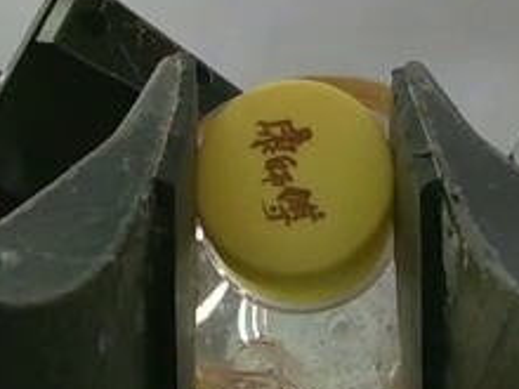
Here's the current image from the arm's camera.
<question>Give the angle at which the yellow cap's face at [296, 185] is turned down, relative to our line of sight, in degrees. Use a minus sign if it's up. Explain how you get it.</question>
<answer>Normal (right, down, forward): (-0.11, -0.24, -0.97)
Result: -14</answer>
